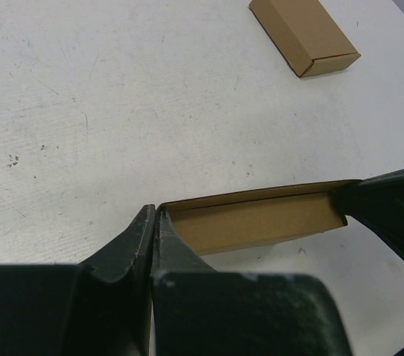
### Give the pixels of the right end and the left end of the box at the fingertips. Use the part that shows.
(362, 200) and (162, 233)

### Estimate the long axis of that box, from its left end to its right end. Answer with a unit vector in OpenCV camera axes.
(0.92, -0.11, 0.38)

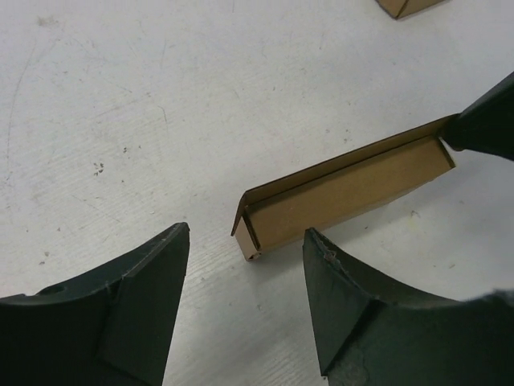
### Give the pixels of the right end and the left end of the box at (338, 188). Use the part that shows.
(463, 134) and (231, 233)

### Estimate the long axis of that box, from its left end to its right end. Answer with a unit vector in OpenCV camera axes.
(0.91, -0.37, 0.17)

